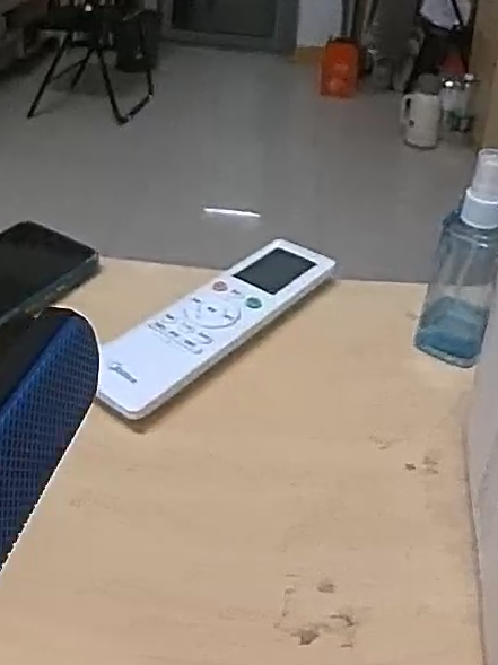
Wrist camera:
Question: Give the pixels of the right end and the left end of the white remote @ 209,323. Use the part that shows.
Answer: 319,242 and 99,402

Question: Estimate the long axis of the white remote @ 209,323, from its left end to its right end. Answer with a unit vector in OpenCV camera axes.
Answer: (0.59, -0.48, 0.65)

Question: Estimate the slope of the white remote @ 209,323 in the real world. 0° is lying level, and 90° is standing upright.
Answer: 0°

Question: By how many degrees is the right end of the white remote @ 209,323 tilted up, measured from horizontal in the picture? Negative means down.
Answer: 36

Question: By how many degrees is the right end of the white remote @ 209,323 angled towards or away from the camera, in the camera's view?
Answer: 40° away

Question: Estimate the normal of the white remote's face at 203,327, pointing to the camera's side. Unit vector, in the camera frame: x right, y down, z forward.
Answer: (0.10, -0.76, -0.65)

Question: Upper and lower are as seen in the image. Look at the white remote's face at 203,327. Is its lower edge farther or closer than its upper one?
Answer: closer

